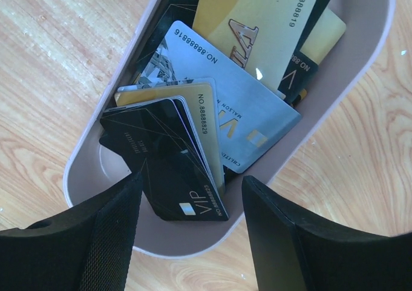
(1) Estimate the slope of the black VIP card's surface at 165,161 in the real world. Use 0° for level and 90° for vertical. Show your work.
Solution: Normal (right, down, forward): [-0.27, 0.52, -0.81]
Up: [0.12, 0.39, -0.91]
Result: 25 deg.
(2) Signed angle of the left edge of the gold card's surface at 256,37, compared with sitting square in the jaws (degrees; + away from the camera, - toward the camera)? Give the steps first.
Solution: Normal (right, down, forward): [0.10, 0.42, -0.90]
Line between the fingertips: [1.00, 0.02, 0.04]
Result: -4
